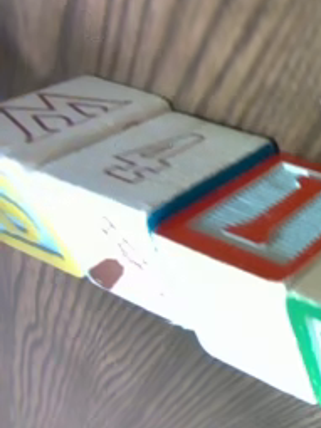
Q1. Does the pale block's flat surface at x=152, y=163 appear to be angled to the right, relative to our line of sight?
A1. No

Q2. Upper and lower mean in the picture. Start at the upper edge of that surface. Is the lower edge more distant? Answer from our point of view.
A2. No

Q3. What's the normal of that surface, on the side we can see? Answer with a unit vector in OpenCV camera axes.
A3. [-0.28, -0.80, -0.53]

